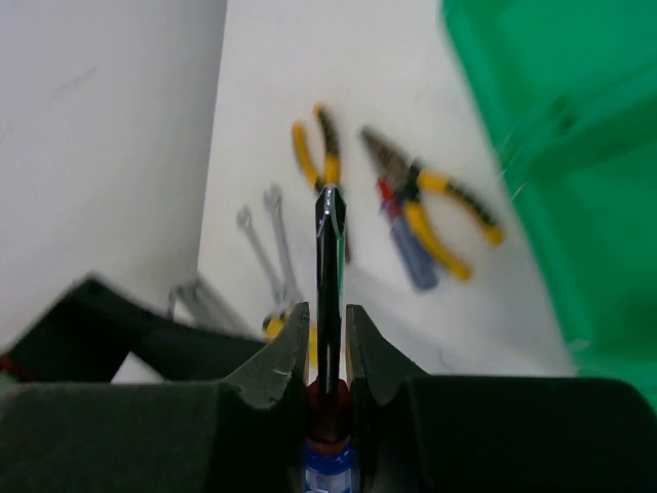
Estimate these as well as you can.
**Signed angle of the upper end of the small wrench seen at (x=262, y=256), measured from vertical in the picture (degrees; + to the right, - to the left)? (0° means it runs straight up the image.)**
-27

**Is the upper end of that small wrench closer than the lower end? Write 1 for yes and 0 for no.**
0

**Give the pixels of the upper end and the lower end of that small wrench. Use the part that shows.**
(x=238, y=209) and (x=285, y=303)

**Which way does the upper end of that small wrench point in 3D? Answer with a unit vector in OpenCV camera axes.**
(-0.46, -0.76, 0.46)

